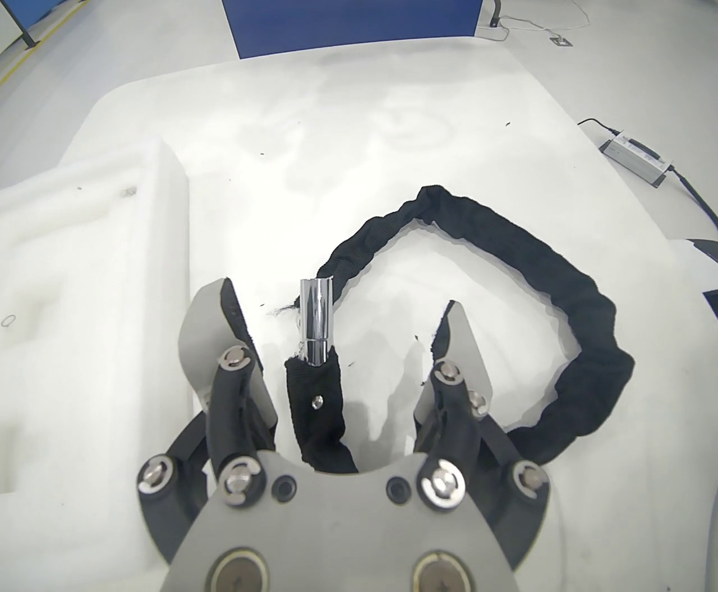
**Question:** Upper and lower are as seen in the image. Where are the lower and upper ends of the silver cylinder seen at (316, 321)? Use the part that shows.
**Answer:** (316, 365) and (315, 277)

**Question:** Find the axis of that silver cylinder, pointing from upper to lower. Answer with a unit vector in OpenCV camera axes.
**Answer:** (0.02, 1.00, -0.06)

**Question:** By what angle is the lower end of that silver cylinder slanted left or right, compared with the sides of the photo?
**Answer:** 1° right.

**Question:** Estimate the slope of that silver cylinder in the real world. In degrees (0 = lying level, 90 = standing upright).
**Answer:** 24°.

